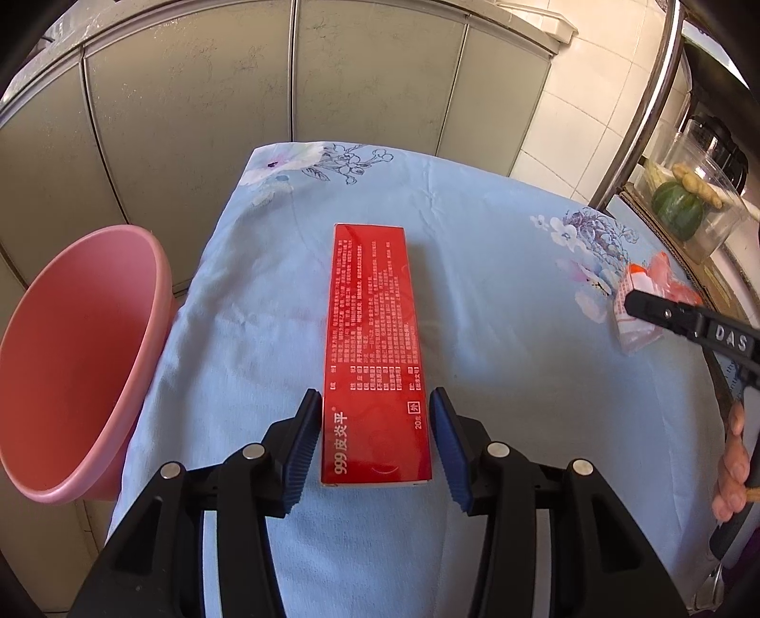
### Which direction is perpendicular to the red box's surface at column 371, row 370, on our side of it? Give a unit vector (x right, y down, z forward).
[0.14, -0.55, -0.82]

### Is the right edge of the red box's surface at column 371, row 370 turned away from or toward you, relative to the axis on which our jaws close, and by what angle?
7° away from me

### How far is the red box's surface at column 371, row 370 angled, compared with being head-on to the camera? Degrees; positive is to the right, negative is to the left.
7

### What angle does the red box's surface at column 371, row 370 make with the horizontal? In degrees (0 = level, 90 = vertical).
2°

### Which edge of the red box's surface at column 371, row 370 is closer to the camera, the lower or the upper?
the lower edge

